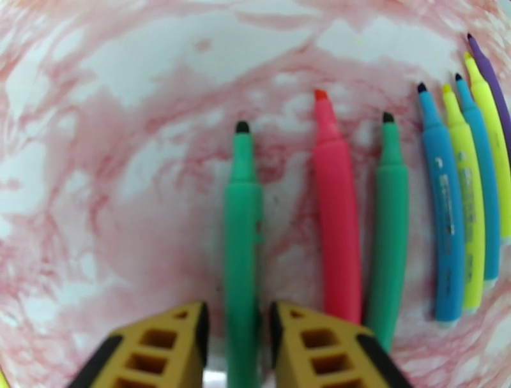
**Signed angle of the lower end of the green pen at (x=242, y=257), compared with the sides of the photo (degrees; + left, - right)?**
0

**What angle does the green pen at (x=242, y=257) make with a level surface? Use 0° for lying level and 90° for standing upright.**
2 degrees

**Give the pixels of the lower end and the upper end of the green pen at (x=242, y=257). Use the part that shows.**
(x=241, y=387) and (x=243, y=121)

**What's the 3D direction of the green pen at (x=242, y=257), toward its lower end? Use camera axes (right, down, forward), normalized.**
x=0.00, y=0.99, z=-0.16

